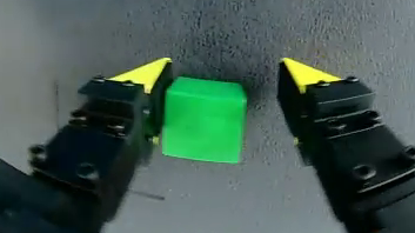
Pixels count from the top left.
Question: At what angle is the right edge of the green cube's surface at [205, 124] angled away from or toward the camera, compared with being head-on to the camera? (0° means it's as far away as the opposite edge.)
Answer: Toward the camera by 3 degrees.

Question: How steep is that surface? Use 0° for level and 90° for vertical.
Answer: 3 degrees.

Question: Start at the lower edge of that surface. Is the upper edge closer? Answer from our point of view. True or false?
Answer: True.

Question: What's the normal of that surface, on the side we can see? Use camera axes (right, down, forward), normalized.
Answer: (-0.04, 0.36, -0.93)

